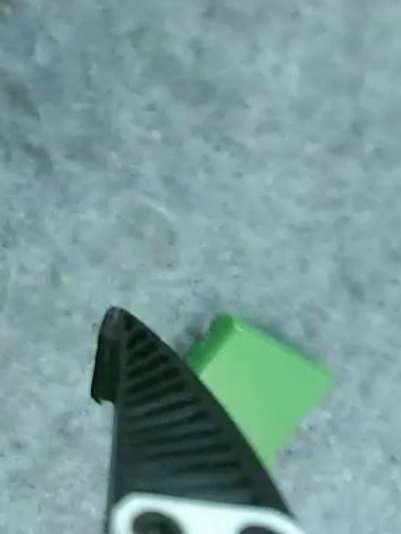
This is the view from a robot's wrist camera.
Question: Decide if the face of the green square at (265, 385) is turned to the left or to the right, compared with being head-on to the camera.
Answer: Right.

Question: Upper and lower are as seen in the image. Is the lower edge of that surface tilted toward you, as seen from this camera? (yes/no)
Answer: No.

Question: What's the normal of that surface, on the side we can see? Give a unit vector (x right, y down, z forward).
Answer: [0.32, 0.34, -0.89]

